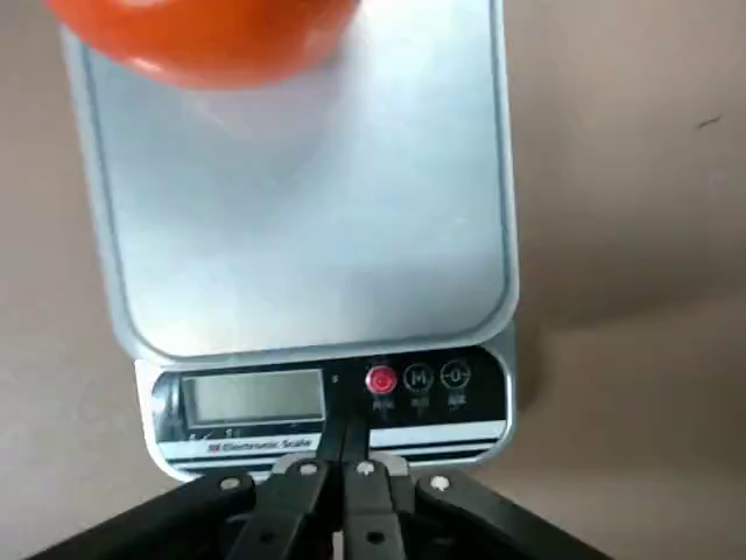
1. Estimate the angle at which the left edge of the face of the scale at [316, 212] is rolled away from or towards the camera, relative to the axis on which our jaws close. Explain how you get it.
Normal (right, down, forward): x=0.01, y=0.09, z=-1.00
Line between the fingertips: x=1.00, y=0.00, z=-0.02
Result: 2° towards the camera.
